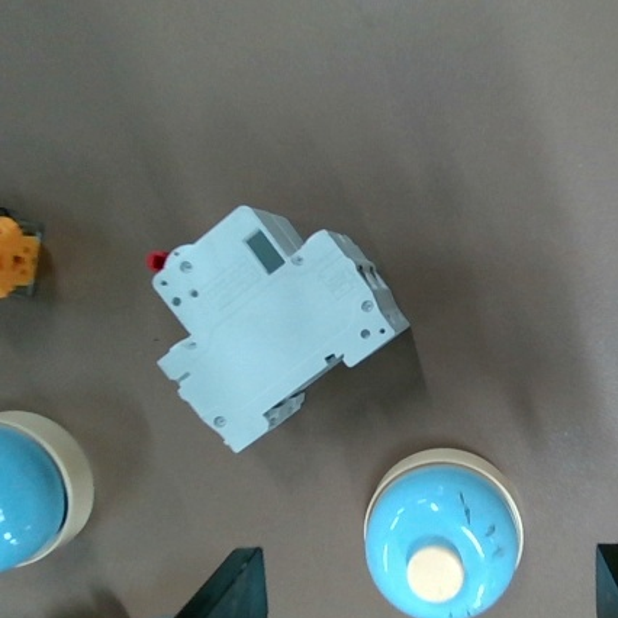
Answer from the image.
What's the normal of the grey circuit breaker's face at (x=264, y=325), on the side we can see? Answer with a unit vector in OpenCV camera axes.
[-0.32, 0.05, -0.95]
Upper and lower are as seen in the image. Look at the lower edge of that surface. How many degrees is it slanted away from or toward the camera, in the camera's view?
5 degrees away from the camera.
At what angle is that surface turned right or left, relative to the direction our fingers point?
3 degrees left.
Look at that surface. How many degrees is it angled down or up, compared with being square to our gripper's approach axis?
0 degrees.
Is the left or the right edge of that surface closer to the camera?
The right edge.
